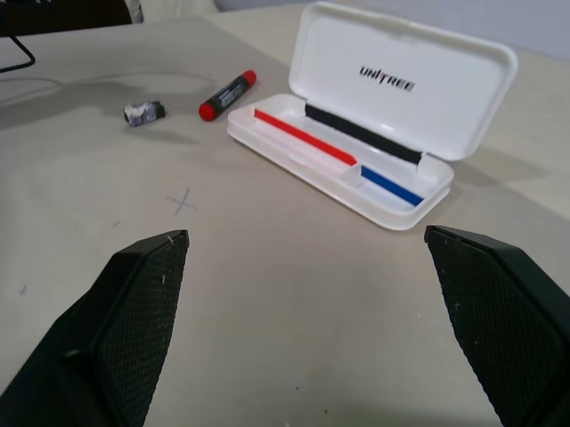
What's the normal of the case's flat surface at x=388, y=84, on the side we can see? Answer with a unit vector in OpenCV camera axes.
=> x=-0.67, y=0.26, z=-0.69
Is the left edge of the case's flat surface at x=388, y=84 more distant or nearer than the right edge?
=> More distant
